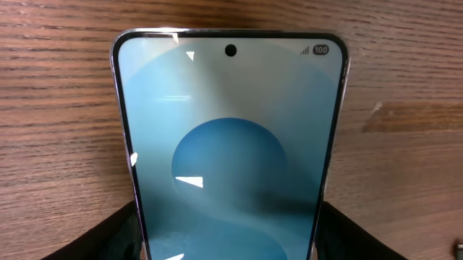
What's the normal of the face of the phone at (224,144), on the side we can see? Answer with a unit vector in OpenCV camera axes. [0.07, 0.37, -0.92]
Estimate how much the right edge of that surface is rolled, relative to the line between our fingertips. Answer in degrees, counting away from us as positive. 4
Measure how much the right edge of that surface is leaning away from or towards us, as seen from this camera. away by 3 degrees
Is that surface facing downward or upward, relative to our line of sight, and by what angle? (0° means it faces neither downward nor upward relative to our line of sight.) down by 26 degrees
